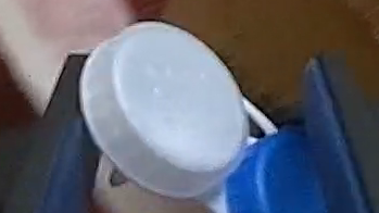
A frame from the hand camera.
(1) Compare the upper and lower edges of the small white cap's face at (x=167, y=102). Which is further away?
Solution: Upper.
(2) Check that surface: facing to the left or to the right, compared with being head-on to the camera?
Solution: Right.
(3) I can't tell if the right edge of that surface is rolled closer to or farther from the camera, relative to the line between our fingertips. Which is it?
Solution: Farther.
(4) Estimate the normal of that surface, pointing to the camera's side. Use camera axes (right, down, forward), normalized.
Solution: x=0.56, y=-0.45, z=-0.69
